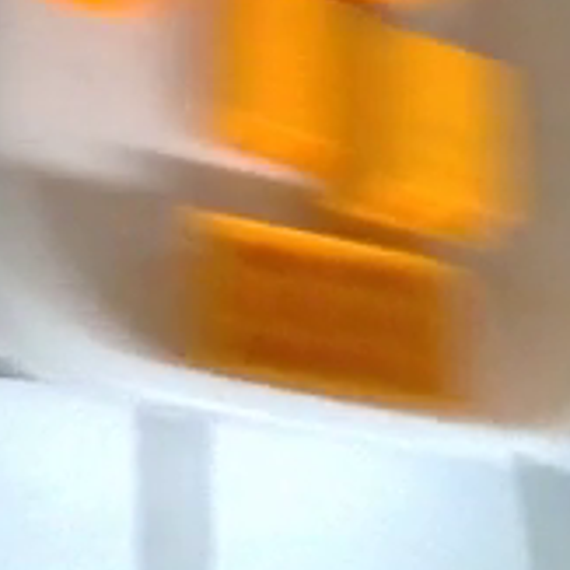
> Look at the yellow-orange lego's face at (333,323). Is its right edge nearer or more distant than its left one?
more distant
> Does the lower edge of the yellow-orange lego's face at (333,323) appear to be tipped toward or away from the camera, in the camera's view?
toward
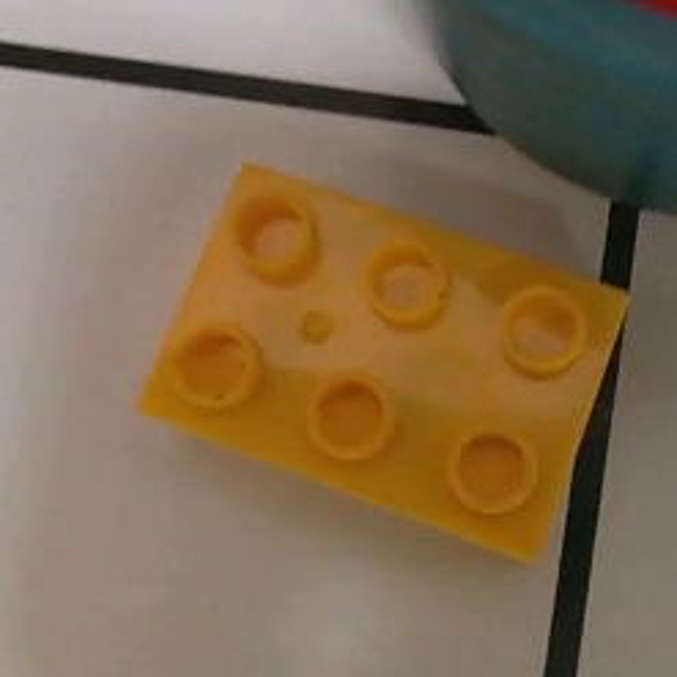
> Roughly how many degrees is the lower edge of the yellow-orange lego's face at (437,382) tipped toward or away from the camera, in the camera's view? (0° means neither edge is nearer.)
7° toward
